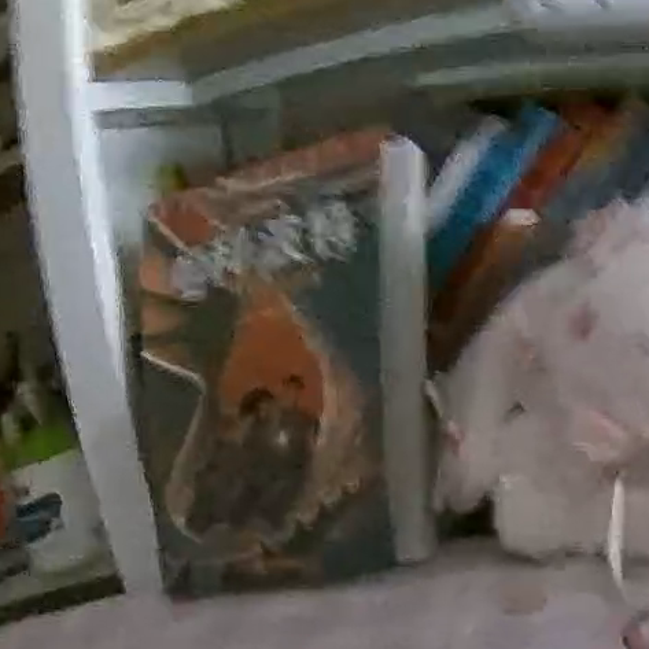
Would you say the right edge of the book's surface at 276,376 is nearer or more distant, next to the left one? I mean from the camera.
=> Nearer.
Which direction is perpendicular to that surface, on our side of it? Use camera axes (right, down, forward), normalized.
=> (-0.57, -0.06, -0.82)
